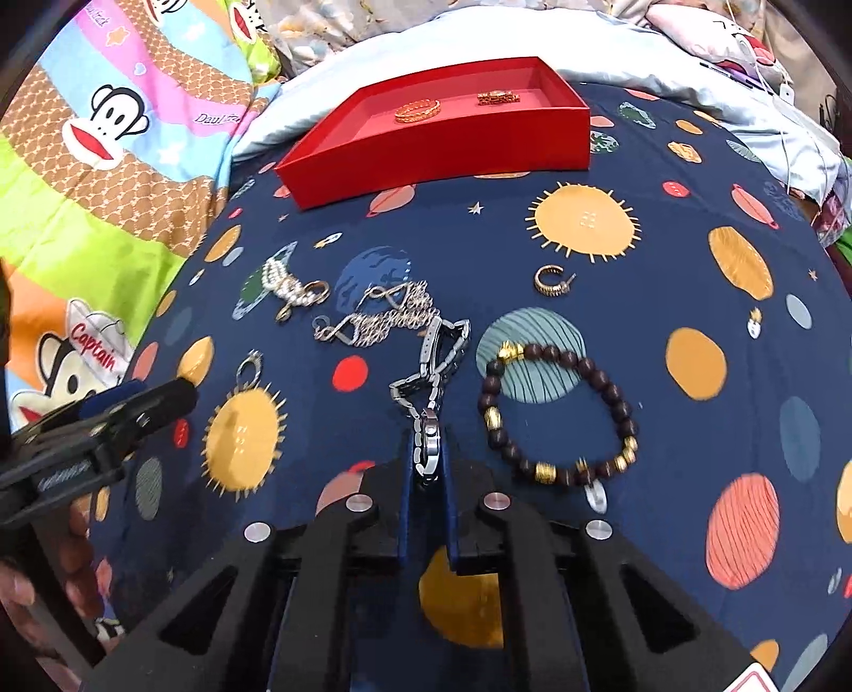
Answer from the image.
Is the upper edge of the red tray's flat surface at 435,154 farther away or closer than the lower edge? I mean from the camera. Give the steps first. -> Normal (right, down, forward): (-0.12, 0.88, -0.46)
Result: Closer.
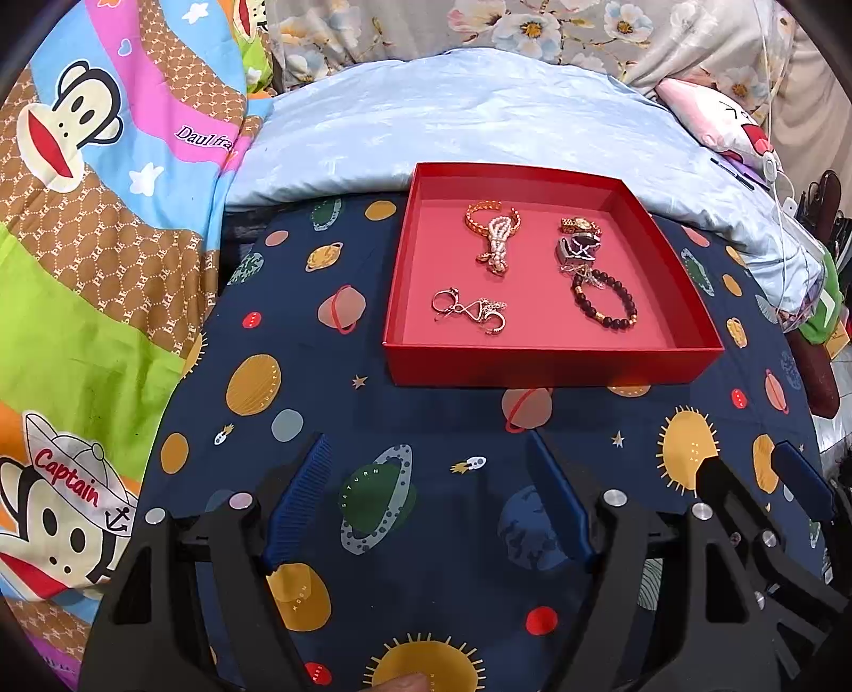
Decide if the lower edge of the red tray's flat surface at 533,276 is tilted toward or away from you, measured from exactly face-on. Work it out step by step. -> Normal (right, down, forward): (-0.06, -0.55, -0.84)
Result: Toward me.
